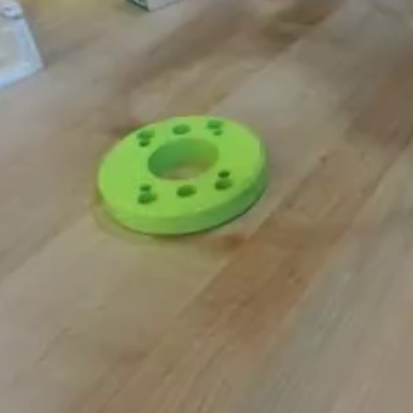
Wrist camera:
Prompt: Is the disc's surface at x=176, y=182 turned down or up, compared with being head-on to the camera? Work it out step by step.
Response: Normal (right, down, forward): [-0.17, -0.70, -0.69]
Result: Up

